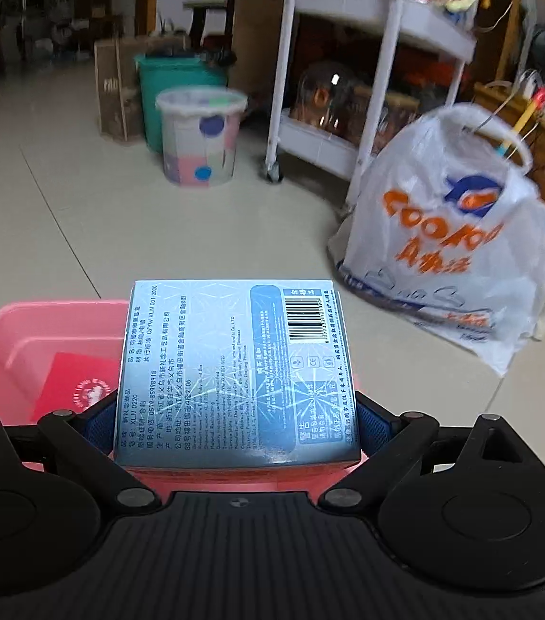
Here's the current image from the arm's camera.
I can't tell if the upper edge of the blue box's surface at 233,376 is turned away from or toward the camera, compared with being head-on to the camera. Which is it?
Away
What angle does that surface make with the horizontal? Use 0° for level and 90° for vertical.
14 deg
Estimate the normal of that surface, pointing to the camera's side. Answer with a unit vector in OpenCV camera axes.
[0.13, -0.48, -0.87]
